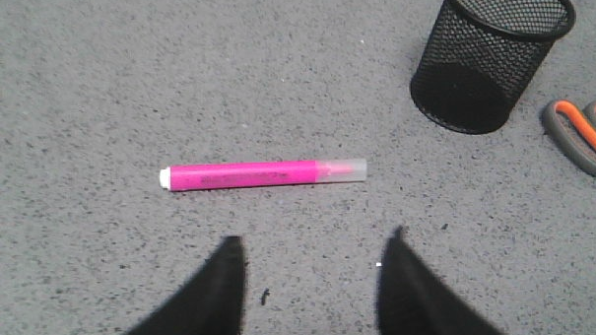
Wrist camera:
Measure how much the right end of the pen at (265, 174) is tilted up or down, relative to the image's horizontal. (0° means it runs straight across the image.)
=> 3 degrees up
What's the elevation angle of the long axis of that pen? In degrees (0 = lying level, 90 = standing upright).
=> 1 degree
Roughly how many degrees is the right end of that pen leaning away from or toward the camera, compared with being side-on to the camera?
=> 7 degrees away
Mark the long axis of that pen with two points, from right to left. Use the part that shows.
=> (366, 169) and (160, 179)
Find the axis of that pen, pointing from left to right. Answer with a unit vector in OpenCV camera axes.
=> x=0.98, y=-0.04, z=0.18
